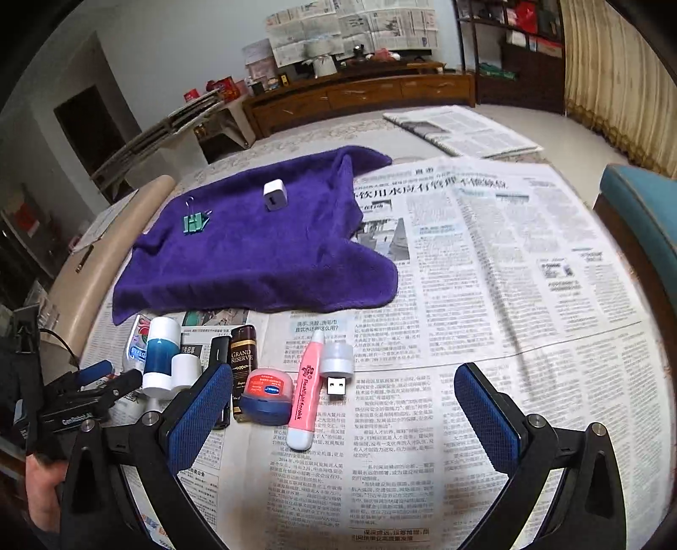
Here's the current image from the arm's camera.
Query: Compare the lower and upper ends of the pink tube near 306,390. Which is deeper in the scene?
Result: upper
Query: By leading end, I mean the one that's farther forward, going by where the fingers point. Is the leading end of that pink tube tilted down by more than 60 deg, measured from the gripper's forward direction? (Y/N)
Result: N
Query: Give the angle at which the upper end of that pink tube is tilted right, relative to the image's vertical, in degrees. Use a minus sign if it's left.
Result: 9
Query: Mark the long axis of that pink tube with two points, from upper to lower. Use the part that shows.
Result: 317,329 and 297,450
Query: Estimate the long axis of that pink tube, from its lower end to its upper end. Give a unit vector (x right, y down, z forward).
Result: (0.12, -0.79, 0.60)
